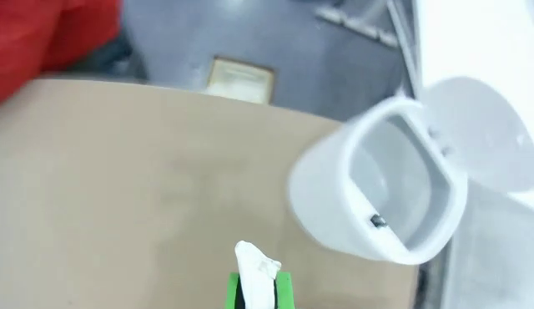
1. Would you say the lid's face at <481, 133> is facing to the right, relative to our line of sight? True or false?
False.
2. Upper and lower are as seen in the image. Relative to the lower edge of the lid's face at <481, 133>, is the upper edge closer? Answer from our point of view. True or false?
True.
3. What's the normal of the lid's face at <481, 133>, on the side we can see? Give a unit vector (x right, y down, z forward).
(-0.75, 0.66, -0.04)
